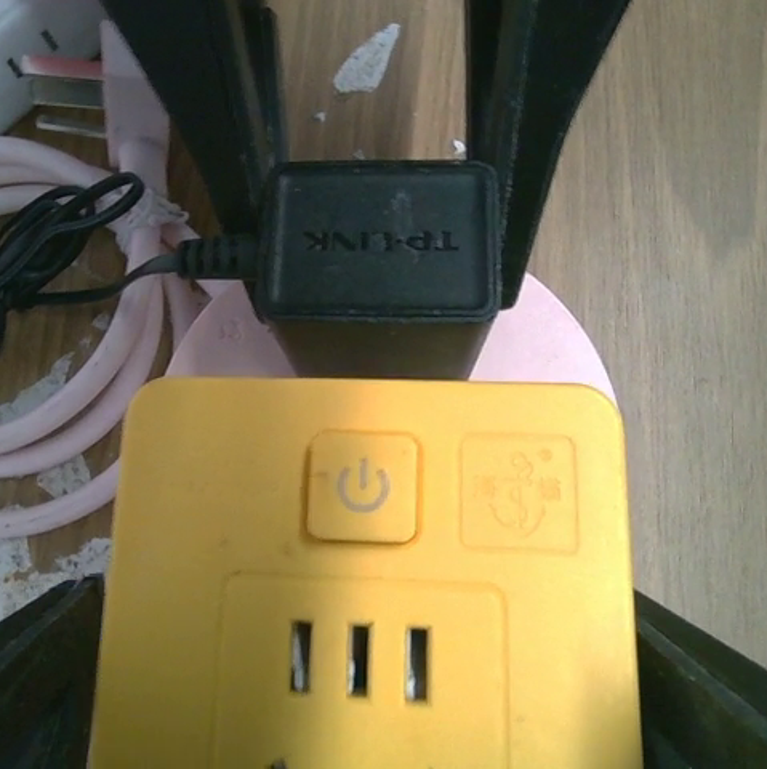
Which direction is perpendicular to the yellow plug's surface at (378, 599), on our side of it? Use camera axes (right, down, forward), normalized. x=-0.01, y=-0.27, z=-0.96
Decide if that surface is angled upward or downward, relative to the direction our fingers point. Upward.
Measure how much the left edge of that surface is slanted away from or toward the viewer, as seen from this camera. Away from the viewer by 1 deg.
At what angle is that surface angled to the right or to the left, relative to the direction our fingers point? To the left by 6 deg.
